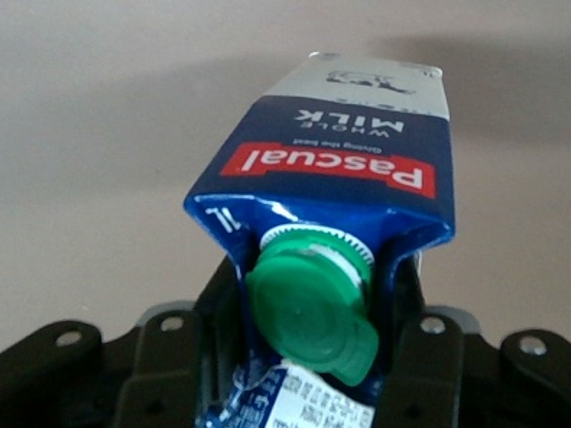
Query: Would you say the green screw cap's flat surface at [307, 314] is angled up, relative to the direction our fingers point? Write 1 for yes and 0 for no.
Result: 0
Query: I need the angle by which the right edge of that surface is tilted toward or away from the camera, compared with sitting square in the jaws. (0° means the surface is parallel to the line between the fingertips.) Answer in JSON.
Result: {"direction": "toward", "degrees": 18}
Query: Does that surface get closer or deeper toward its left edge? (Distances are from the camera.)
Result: Deeper.
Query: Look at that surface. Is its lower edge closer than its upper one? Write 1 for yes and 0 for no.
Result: 0
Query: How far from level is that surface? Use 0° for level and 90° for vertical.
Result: 14°.
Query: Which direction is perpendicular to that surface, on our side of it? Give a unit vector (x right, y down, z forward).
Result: (-0.41, 0.41, -0.81)
